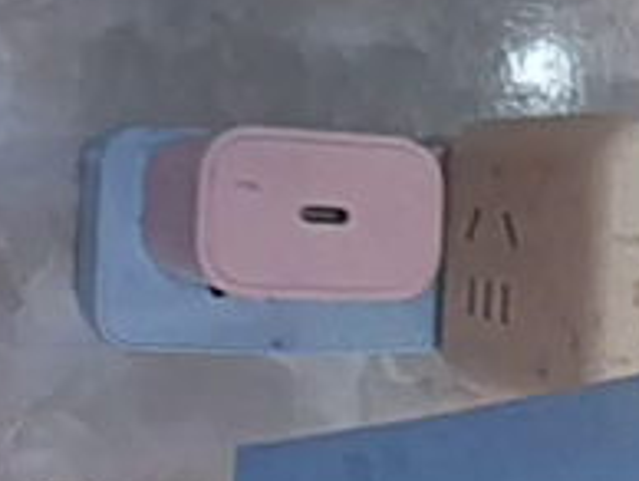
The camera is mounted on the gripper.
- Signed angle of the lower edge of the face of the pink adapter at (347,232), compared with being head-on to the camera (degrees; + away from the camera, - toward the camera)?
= 3
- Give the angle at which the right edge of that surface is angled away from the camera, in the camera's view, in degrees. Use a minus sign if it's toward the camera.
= 22
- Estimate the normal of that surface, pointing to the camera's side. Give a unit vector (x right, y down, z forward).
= [0.35, 0.06, -0.94]
